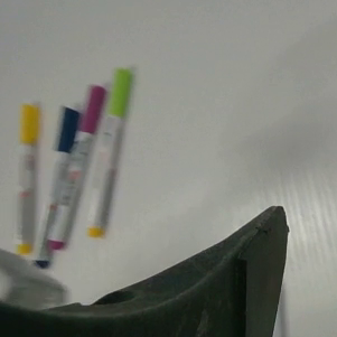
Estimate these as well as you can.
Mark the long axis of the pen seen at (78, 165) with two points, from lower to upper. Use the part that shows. (56, 249) and (99, 85)
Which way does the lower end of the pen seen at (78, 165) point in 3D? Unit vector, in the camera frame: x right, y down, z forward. x=-0.20, y=0.98, z=-0.09
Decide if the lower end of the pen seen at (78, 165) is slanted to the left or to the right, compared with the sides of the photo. To the left.
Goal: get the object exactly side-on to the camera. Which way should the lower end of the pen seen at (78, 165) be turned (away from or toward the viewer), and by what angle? Turn it 4° away from the viewer.
